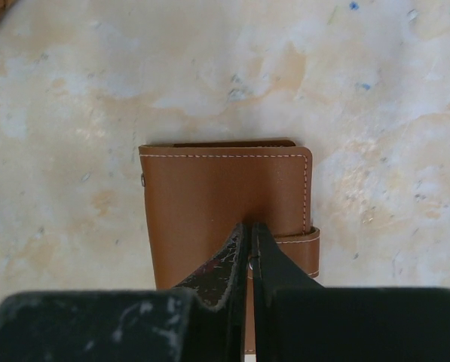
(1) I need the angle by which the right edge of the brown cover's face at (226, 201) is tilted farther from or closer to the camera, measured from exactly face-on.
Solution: 7 deg closer.
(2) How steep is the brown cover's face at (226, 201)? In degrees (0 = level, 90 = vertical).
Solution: 1 deg.
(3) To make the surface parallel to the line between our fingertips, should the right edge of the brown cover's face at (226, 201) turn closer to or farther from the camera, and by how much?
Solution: Turn it 1 deg farther from the camera.
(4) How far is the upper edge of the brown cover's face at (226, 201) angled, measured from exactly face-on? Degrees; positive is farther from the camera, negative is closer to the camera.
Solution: -20
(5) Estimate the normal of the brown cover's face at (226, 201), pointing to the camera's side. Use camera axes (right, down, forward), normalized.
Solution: [-0.12, 0.27, -0.95]
